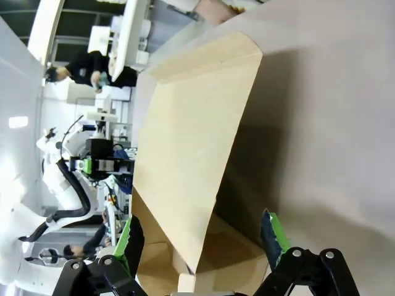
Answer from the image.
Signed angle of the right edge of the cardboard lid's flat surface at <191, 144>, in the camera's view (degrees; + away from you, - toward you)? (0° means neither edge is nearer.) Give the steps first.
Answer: Normal (right, down, forward): (-0.84, -0.21, -0.49)
Result: -61
